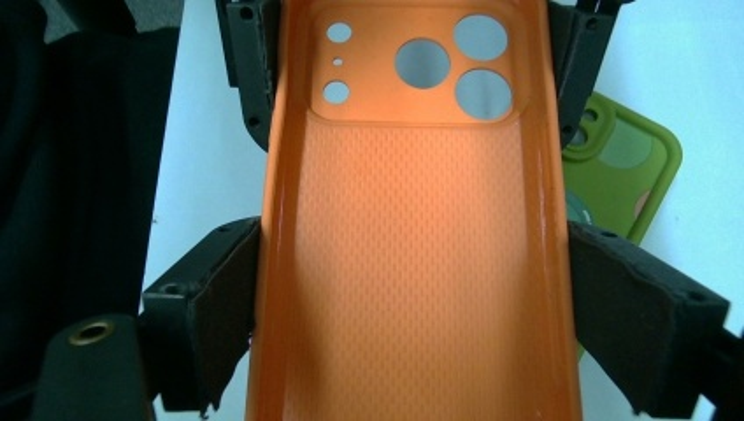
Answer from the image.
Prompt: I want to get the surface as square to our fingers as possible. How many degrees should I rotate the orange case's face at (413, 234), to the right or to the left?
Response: Turn it right by 2°.

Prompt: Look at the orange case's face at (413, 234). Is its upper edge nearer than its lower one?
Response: No.

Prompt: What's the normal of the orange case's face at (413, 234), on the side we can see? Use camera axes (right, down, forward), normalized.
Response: (-0.02, -0.22, -0.98)

